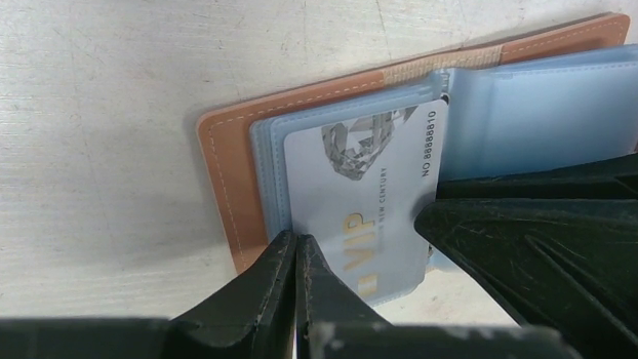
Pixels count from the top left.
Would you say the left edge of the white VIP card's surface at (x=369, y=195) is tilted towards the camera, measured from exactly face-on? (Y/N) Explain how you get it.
Normal (right, down, forward): [0.33, 0.50, -0.80]
Result: Y

